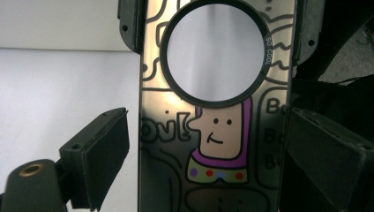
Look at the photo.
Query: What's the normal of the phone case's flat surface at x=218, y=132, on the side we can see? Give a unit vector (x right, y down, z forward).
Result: (-0.06, 0.00, -1.00)
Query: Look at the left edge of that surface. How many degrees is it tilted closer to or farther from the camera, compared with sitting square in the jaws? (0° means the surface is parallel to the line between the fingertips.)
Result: Farther by 4 degrees
